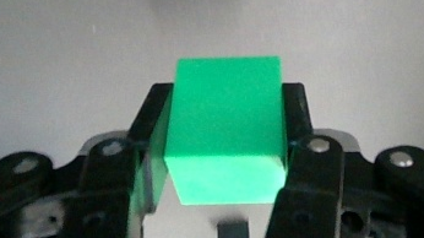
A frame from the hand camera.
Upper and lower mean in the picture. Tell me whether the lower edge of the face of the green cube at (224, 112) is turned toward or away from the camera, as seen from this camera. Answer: Toward
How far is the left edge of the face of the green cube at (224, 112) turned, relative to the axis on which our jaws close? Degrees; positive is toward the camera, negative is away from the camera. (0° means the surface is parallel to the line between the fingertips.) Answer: -1
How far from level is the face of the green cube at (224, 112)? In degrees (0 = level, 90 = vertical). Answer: 84 deg
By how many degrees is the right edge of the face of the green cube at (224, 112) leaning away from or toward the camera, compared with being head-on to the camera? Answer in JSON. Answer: {"direction": "toward", "degrees": 6}
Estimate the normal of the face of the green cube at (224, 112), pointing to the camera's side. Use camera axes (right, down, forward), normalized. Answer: [-0.11, -0.50, -0.86]
